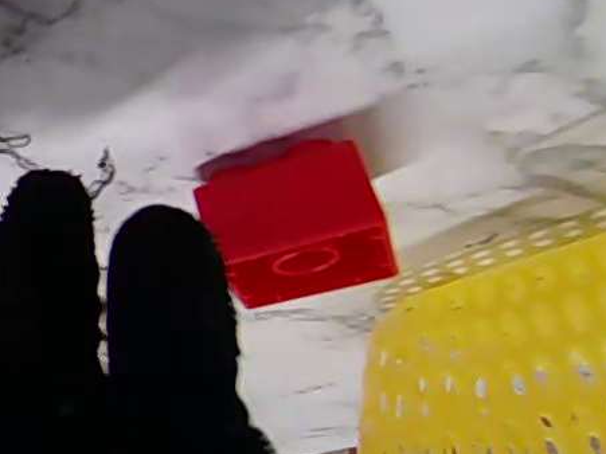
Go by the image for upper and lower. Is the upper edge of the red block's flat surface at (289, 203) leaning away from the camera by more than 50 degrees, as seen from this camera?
no
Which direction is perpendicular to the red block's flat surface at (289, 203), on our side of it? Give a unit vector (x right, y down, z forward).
x=-0.18, y=-0.49, z=-0.86
